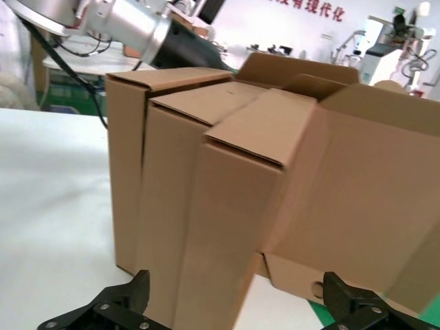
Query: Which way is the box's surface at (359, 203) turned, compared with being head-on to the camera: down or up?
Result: Down
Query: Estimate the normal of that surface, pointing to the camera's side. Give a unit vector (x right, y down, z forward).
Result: (-0.37, 0.30, -0.88)
